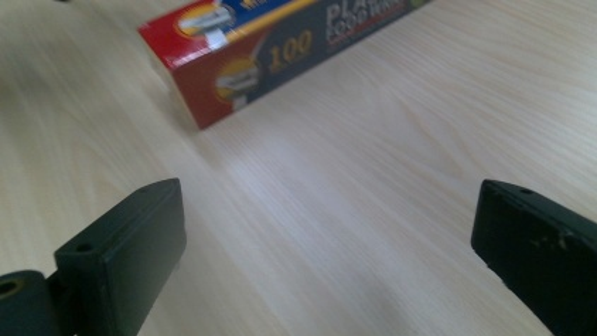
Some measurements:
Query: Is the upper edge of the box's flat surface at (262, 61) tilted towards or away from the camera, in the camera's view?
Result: Towards the camera.
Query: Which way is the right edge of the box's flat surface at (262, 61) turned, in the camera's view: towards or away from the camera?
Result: Away from the camera.
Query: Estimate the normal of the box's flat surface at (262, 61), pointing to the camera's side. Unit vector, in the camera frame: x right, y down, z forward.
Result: (0.61, 0.64, -0.47)
